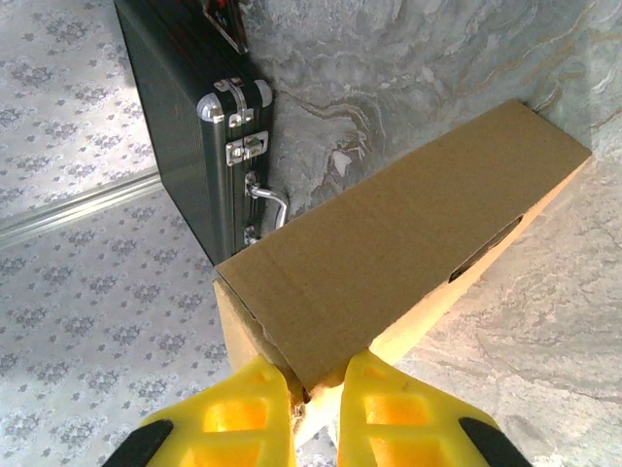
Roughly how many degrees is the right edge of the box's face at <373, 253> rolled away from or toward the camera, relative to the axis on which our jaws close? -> Away from the camera by 6°
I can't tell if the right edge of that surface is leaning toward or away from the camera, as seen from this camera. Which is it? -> Away from the camera
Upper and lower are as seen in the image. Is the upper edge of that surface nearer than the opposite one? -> No
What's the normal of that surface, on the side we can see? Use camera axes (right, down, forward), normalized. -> x=0.08, y=-0.61, z=-0.79
